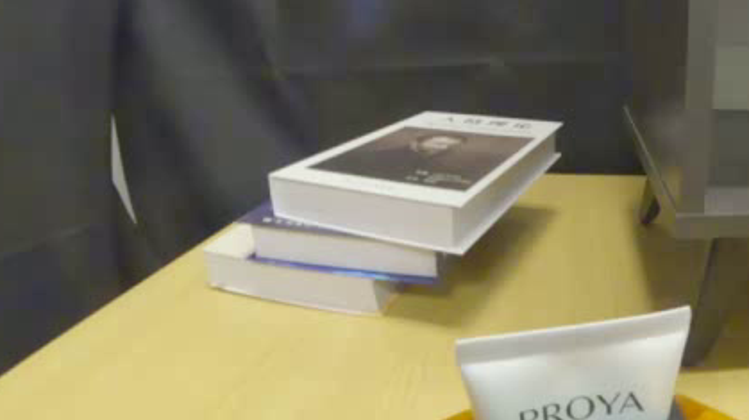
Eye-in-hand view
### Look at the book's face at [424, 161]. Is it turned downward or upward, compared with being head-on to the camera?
Upward.

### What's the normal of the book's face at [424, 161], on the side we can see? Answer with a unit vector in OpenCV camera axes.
[-0.07, -0.90, -0.42]

